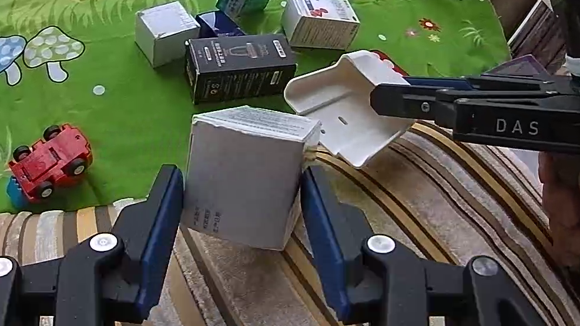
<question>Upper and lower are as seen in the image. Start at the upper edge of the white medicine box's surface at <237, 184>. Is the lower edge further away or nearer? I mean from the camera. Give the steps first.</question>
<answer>Normal (right, down, forward): (-0.06, 0.19, -0.98)
Result: further away</answer>
